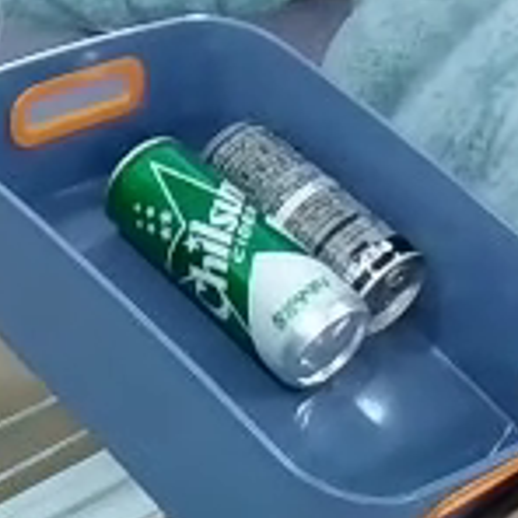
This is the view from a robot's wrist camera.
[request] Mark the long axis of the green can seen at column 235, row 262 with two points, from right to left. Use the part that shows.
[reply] column 345, row 365 and column 121, row 162
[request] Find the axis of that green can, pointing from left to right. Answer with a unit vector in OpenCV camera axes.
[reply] [0.65, 0.60, -0.47]
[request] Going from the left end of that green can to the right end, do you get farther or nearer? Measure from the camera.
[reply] Nearer.
